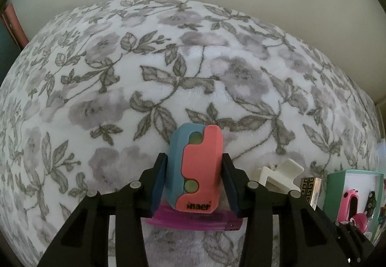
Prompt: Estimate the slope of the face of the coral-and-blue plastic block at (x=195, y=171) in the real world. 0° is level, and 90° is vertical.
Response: 3 degrees.

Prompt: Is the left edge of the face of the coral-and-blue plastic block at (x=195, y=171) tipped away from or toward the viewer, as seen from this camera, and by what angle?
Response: Toward by 1 degree.

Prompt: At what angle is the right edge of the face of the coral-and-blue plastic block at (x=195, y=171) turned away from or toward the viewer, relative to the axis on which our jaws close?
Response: Toward by 1 degree.

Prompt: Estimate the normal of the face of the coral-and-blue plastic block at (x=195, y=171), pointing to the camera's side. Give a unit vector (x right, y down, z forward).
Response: x=0.00, y=-0.29, z=-0.96

